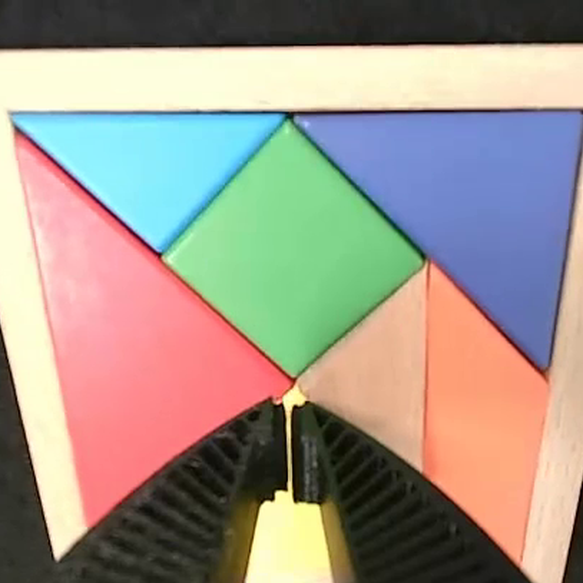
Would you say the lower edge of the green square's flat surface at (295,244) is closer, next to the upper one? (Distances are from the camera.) no
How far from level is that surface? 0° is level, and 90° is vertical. 2 degrees
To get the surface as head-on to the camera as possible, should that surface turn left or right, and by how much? turn it 6 degrees right
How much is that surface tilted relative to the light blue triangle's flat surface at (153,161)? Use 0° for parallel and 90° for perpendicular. 0 degrees
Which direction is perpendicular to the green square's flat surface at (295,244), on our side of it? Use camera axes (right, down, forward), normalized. [-0.11, 0.32, -0.94]
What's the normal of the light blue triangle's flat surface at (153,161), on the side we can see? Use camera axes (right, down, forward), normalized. [-0.12, 0.32, -0.94]
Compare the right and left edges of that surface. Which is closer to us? the right edge
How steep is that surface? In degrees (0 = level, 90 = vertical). 2 degrees
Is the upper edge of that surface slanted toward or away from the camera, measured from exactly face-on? toward the camera
